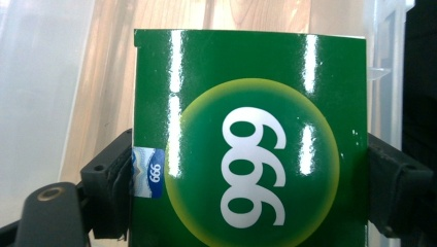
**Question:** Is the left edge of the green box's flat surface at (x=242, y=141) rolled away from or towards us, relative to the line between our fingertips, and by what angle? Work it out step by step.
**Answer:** Normal (right, down, forward): x=-0.02, y=-0.03, z=-1.00
Line between the fingertips: x=1.00, y=0.00, z=0.00
Result: 1 degree away.

